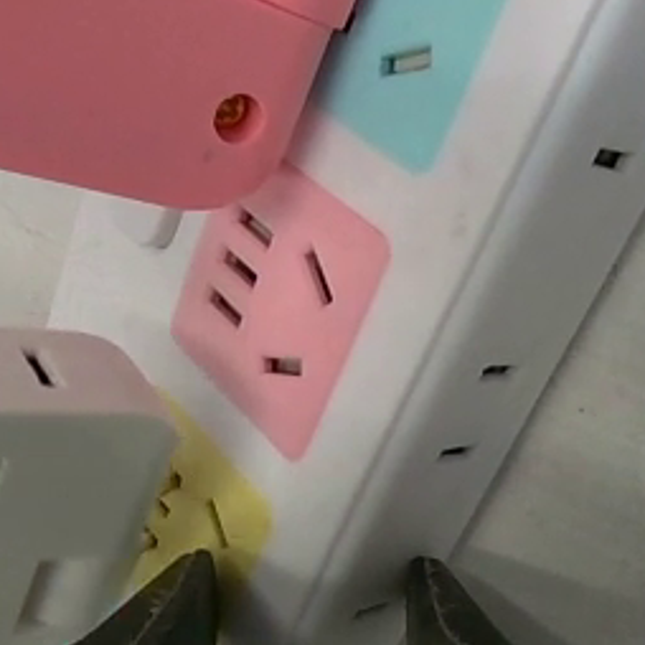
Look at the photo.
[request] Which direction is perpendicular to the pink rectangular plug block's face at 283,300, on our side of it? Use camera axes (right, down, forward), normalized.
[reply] [-0.69, 0.03, -0.72]
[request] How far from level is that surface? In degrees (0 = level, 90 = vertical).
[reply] 2°.
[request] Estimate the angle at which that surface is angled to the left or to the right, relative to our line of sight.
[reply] 46° to the left.
